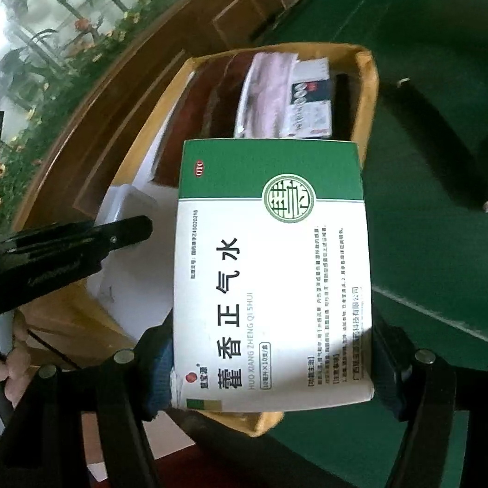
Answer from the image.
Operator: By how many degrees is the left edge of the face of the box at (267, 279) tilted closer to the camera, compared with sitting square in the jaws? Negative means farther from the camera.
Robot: 4
